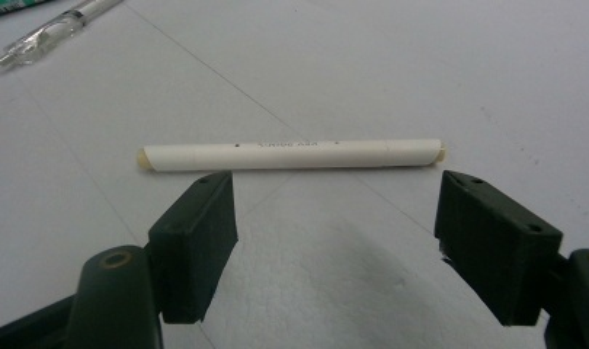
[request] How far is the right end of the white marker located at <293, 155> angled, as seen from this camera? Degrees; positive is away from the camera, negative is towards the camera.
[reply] -3
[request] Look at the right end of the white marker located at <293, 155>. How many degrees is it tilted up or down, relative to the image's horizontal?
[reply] 1 degree up
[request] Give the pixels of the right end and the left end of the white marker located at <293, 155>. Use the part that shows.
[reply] <444, 152> and <137, 160>
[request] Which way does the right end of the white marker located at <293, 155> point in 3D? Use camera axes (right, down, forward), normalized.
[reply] x=1.00, y=-0.03, z=-0.04
